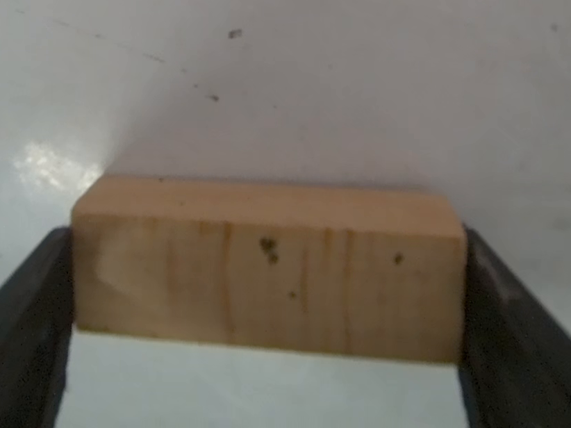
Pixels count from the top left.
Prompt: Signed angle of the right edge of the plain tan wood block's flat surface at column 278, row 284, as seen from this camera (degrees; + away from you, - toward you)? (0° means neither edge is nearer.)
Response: -4

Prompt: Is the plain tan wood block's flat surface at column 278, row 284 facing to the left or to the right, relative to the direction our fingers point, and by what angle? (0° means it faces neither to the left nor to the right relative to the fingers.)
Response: To the left by 6°.

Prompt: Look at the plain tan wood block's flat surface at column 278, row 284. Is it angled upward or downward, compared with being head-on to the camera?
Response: Downward.

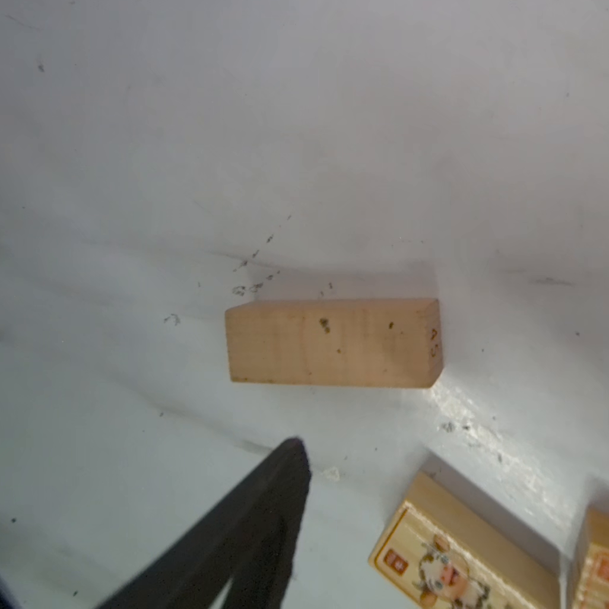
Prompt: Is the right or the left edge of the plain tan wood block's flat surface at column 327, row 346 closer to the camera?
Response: The right edge.

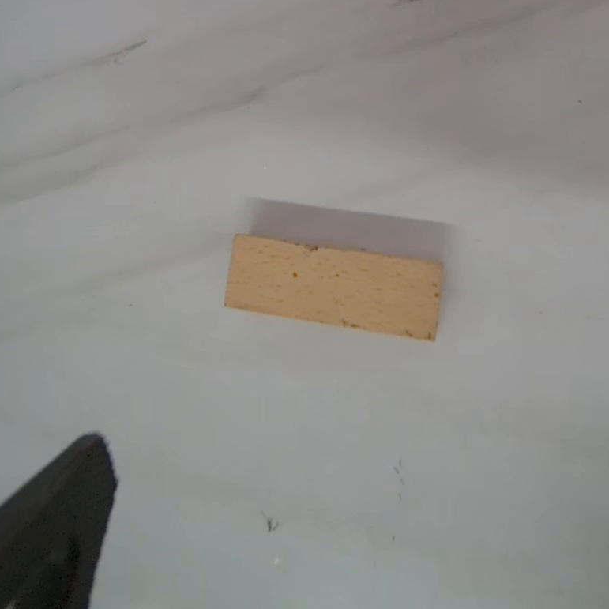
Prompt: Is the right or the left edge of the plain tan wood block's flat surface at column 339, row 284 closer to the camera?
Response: The right edge.

